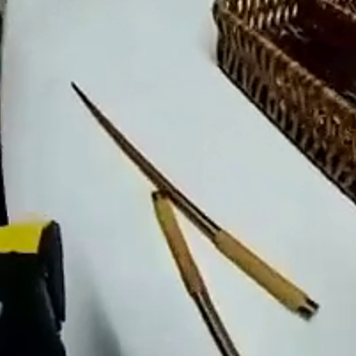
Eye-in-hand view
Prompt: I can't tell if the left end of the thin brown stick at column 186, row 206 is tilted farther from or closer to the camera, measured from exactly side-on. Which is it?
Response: farther

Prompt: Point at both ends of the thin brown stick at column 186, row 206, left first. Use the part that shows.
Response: column 71, row 83 and column 313, row 313

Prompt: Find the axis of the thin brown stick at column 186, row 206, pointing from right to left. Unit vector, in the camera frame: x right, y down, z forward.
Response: x=-0.61, y=-0.58, z=0.54

